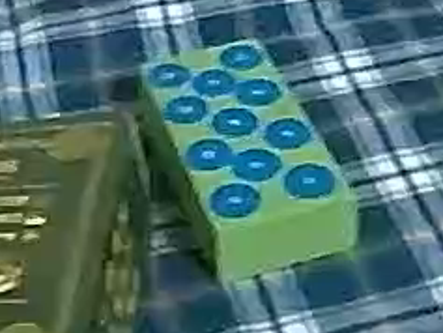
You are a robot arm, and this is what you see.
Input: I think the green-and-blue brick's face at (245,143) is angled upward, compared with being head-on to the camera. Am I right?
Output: yes
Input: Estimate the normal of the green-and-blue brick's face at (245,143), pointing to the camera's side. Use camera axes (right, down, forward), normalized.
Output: [-0.07, -0.77, -0.64]
